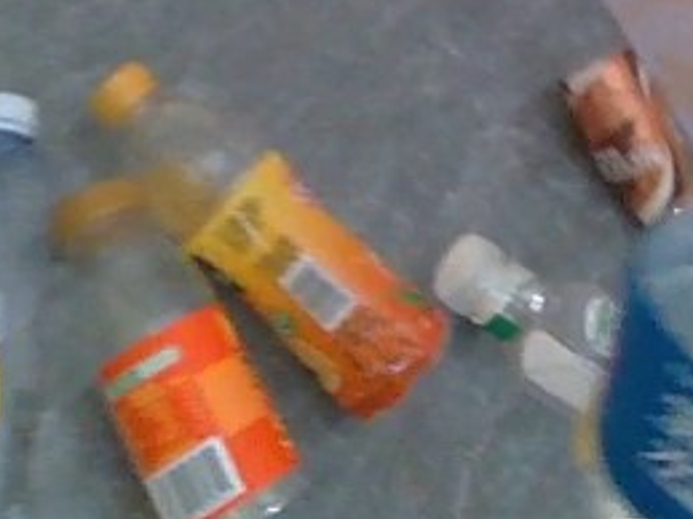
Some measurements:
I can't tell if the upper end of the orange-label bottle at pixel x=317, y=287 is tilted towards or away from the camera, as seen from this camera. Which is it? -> towards
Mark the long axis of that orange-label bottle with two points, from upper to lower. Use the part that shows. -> x=225, y=191 and x=411, y=385
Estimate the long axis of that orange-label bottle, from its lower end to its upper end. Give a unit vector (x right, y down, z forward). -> (-0.69, -0.70, -0.14)
